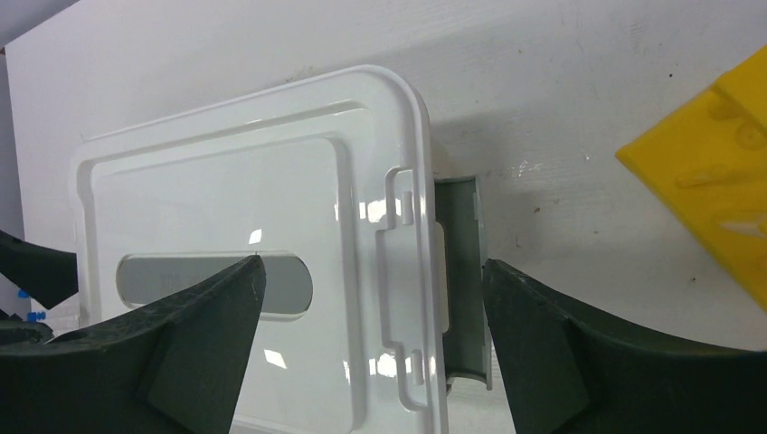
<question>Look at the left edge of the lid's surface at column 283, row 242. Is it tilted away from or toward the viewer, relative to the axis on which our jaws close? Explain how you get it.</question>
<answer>Normal (right, down, forward): (-0.43, 0.01, -0.90)
Line between the fingertips: (1.00, 0.00, 0.01)
Result: away</answer>
